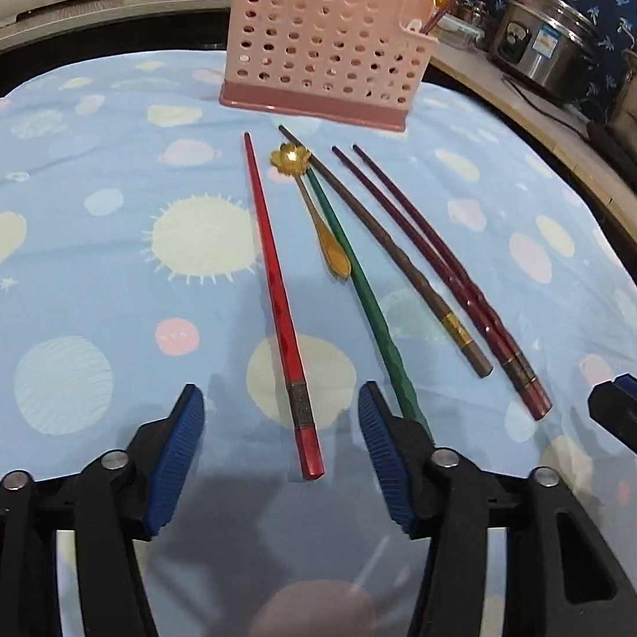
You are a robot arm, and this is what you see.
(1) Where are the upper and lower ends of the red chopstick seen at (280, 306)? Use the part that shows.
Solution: (245, 132) and (314, 480)
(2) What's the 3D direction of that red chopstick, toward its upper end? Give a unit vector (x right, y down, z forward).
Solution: [-0.22, -0.84, 0.49]
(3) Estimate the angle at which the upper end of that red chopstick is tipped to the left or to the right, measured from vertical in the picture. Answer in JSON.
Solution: {"direction": "left", "degrees": 11}
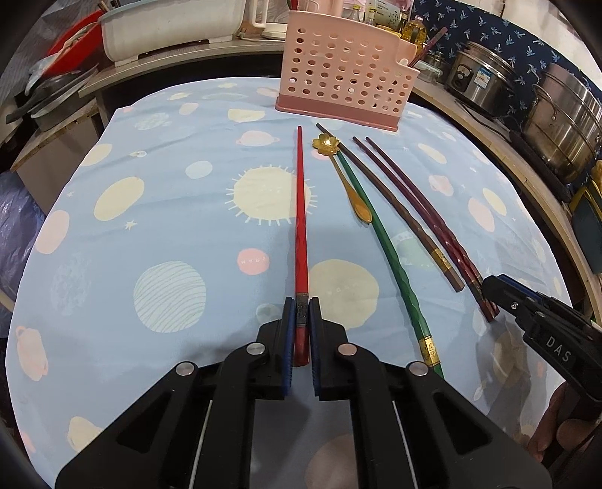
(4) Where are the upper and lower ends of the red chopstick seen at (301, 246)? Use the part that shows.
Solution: (299, 126) and (302, 366)
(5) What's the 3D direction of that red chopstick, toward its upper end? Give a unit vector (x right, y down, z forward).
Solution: [-0.01, -0.81, 0.59]
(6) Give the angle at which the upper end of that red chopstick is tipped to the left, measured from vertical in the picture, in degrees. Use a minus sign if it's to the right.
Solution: 1
